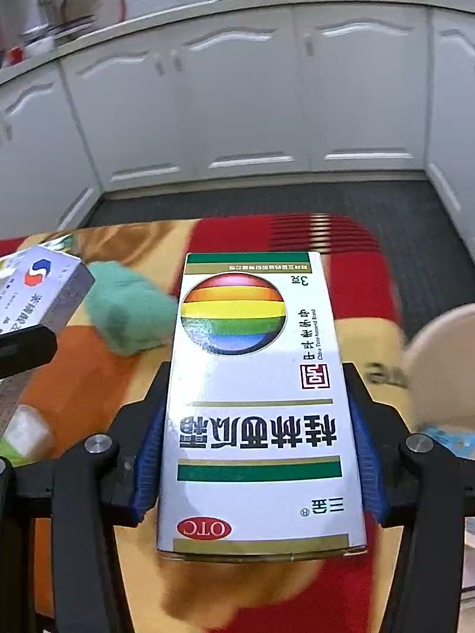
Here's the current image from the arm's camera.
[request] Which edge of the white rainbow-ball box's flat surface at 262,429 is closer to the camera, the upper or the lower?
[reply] The lower edge.
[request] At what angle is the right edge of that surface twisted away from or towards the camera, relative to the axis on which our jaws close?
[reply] 1 degree towards the camera.
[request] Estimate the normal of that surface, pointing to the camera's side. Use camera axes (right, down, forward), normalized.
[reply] [-0.03, -0.60, -0.80]
